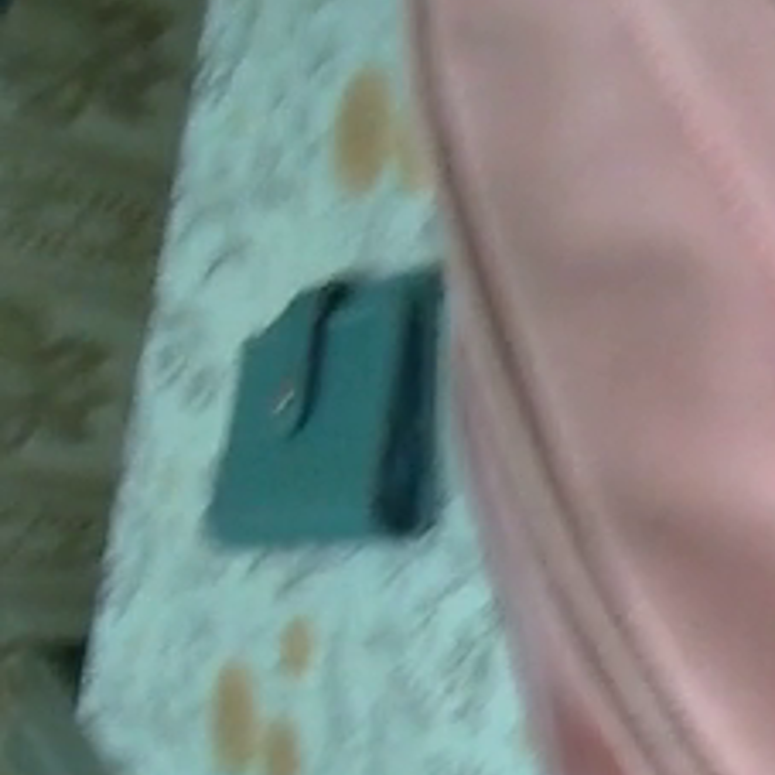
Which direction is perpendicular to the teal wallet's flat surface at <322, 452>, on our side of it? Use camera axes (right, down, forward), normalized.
[-0.89, -0.19, -0.43]
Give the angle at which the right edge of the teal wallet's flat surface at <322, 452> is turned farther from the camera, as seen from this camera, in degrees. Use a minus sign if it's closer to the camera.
-66
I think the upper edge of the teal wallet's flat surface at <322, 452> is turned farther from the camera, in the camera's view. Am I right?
Yes
